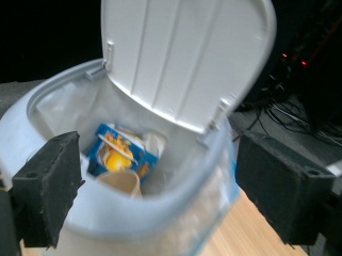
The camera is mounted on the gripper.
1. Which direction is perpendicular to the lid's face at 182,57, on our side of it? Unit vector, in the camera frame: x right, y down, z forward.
[-0.52, 0.48, -0.71]
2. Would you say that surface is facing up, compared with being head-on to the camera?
no
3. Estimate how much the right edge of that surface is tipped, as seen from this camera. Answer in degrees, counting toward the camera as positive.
29
